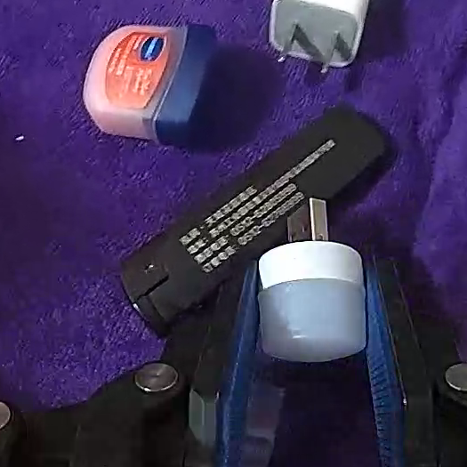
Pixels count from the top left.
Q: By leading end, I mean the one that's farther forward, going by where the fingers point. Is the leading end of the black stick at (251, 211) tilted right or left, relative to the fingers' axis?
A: right
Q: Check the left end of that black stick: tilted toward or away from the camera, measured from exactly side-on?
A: toward
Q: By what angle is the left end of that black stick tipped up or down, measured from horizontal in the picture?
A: 39 degrees down
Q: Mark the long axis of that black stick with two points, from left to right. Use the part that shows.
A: (131, 307) and (370, 114)
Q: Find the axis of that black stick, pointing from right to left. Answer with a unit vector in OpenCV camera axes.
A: x=-0.76, y=0.62, z=-0.19
